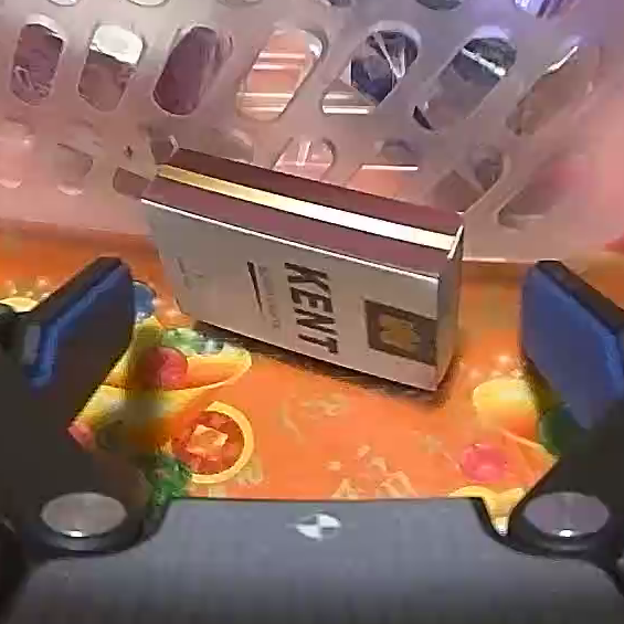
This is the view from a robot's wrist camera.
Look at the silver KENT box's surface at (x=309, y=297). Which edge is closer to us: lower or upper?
Upper.
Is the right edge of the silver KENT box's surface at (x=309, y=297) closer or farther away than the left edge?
Closer.
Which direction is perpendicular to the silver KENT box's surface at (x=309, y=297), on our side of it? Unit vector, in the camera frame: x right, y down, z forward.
x=-0.38, y=0.79, z=-0.49
